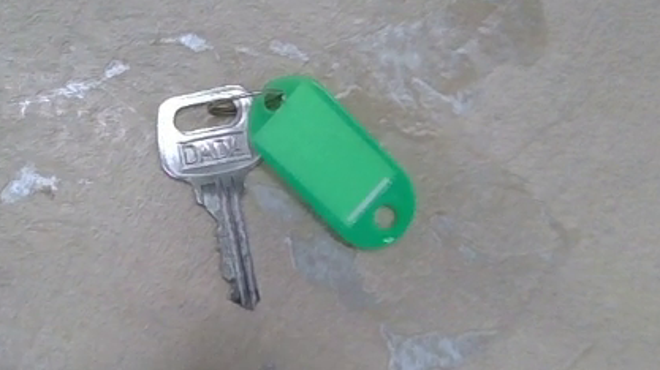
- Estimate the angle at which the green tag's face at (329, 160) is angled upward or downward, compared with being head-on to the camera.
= 0°
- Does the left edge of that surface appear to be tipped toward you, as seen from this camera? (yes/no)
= Yes
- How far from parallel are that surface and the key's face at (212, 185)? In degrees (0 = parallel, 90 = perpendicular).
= 4°
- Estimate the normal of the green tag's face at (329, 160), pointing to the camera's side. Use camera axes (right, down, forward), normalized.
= [0.21, 0.03, -0.98]
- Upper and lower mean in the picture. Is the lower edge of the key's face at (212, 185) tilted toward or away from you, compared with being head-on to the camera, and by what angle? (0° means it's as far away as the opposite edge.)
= Away by 3°
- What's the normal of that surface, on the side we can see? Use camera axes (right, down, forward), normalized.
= [0.14, 0.05, -0.99]
